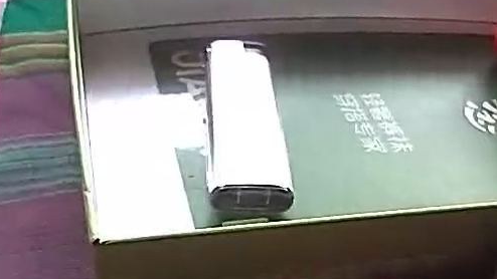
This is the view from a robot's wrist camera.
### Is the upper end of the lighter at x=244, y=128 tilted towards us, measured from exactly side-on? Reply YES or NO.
NO

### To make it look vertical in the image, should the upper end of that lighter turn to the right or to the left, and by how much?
Turn it to the right by 5 degrees.

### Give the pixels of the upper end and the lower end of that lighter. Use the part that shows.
x=237, y=37 and x=251, y=219

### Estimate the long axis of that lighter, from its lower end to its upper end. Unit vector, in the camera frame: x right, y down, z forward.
[-0.05, -0.64, 0.77]

